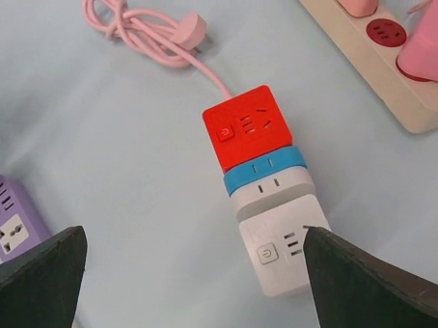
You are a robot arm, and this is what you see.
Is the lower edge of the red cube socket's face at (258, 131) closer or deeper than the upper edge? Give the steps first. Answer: Normal (right, down, forward): (-0.20, -0.46, -0.87)
Result: closer
